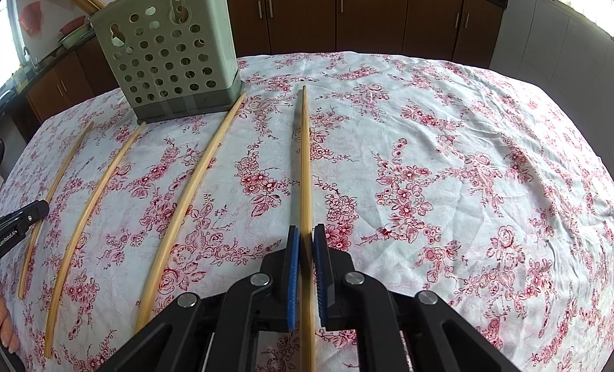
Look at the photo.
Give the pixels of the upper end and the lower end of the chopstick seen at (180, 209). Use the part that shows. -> (244, 92) and (138, 334)
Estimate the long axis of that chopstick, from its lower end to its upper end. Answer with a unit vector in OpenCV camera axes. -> (0.14, -0.80, 0.58)
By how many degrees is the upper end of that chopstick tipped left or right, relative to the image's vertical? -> 24° right
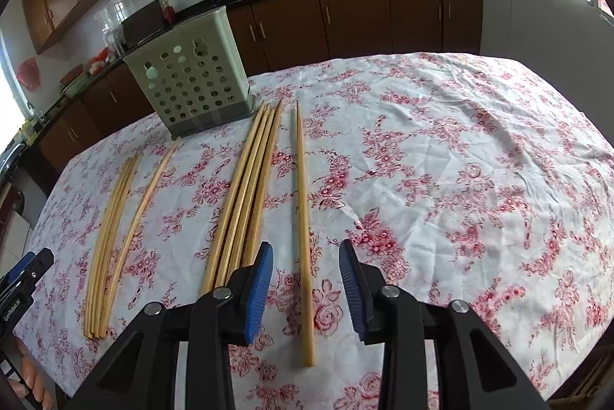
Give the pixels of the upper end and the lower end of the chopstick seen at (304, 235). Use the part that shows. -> (299, 101) and (310, 366)
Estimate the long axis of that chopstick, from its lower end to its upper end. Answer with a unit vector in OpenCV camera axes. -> (-0.04, -0.82, 0.57)
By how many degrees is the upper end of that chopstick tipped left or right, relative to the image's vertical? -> 2° left
